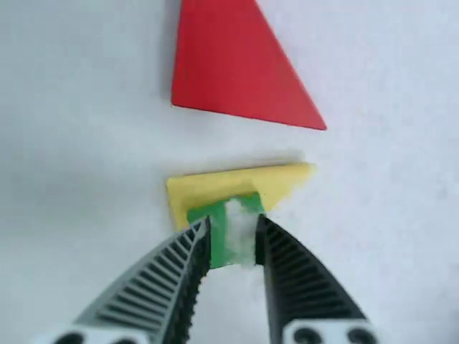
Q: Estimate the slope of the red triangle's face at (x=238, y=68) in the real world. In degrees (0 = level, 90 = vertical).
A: 2 degrees
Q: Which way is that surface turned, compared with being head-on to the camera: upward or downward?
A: downward
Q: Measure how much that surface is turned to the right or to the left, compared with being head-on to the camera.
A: 2 degrees to the right
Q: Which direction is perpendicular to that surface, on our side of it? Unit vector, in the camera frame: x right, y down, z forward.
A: (0.01, 0.48, -0.88)
